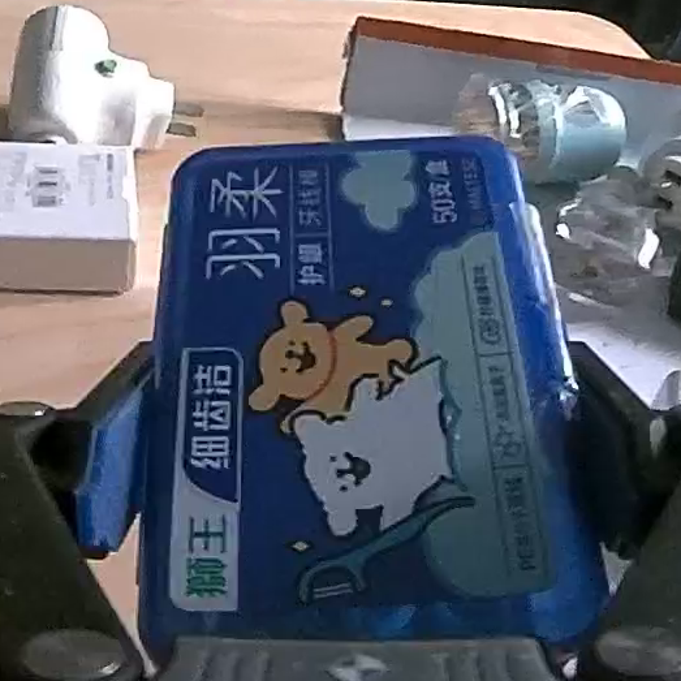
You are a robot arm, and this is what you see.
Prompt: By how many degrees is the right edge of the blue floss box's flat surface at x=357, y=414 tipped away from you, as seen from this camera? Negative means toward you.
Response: -2

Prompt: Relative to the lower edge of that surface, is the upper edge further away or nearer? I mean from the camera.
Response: further away

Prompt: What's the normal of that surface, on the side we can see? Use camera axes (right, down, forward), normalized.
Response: (-0.05, -0.52, -0.85)

